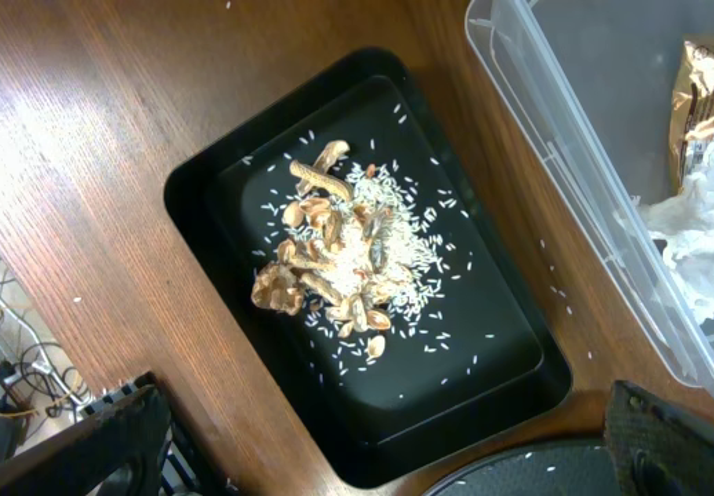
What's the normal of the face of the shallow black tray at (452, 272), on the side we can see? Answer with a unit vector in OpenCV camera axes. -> x=-0.17, y=0.19, z=-0.97
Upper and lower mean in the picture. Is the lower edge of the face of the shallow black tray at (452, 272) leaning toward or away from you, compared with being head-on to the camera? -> Away
